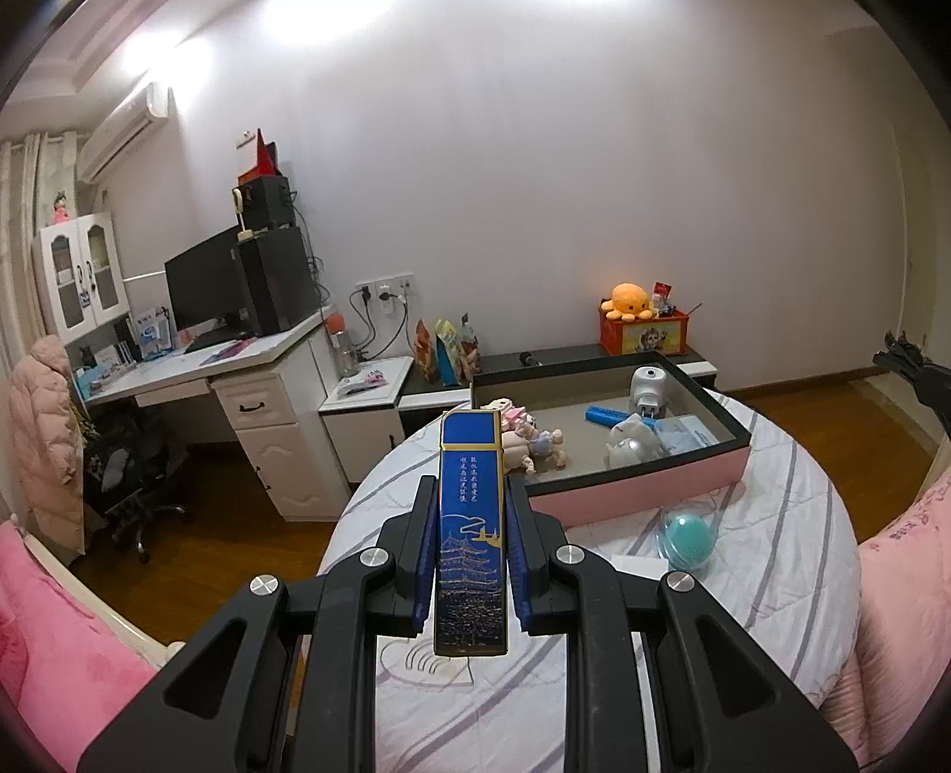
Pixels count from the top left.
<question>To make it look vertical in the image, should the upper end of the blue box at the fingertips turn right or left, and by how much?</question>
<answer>Turn it left by 1 degree</answer>
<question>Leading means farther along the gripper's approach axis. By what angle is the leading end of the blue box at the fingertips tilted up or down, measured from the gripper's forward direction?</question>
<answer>Up by 40 degrees</answer>
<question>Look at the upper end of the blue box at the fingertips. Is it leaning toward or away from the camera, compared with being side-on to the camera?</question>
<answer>Away</answer>
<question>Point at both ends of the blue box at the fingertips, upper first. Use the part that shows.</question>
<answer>column 472, row 410 and column 469, row 656</answer>
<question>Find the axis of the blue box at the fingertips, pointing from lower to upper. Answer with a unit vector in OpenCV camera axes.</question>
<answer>[0.00, -0.81, 0.58]</answer>
